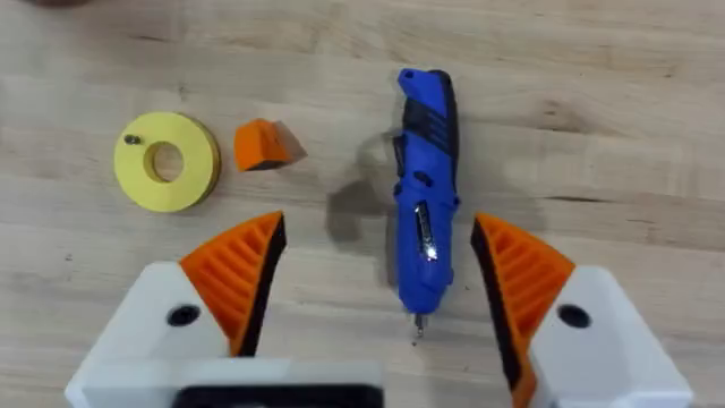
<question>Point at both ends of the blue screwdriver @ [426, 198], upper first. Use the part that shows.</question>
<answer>[433, 68] and [419, 328]</answer>
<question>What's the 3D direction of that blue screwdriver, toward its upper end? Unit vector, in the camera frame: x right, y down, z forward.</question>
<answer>(0.05, -1.00, -0.07)</answer>
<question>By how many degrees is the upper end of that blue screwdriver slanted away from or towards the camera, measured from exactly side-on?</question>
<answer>3° towards</answer>
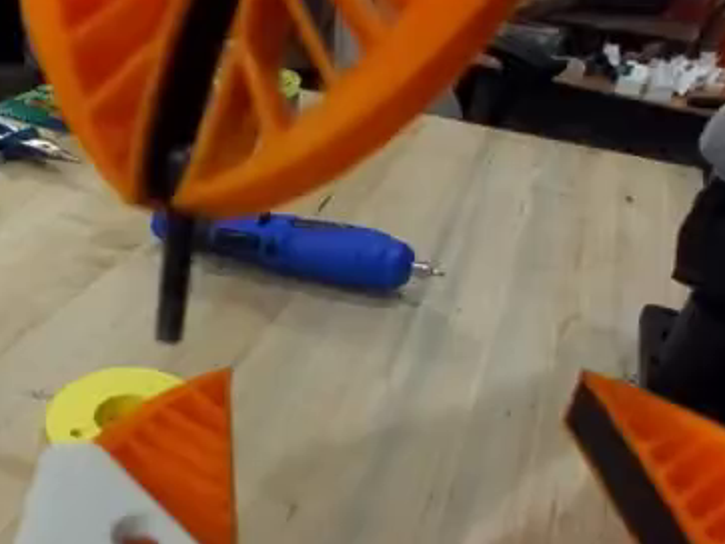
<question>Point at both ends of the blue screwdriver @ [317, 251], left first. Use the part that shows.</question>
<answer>[196, 229] and [441, 273]</answer>
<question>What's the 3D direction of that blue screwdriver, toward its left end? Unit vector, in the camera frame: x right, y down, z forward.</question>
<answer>(-0.98, -0.19, 0.07)</answer>
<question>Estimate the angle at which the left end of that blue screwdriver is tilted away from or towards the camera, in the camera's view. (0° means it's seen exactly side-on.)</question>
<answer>8° away</answer>
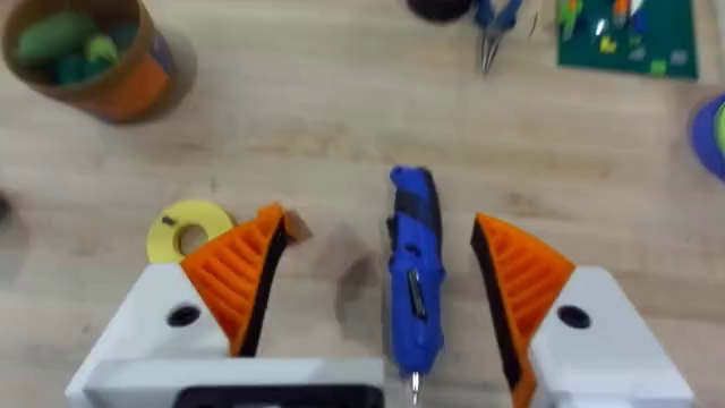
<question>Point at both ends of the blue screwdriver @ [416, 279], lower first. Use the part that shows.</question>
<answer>[412, 403] and [419, 167]</answer>
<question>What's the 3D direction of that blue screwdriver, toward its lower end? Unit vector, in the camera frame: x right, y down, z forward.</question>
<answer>(-0.07, 0.96, -0.26)</answer>
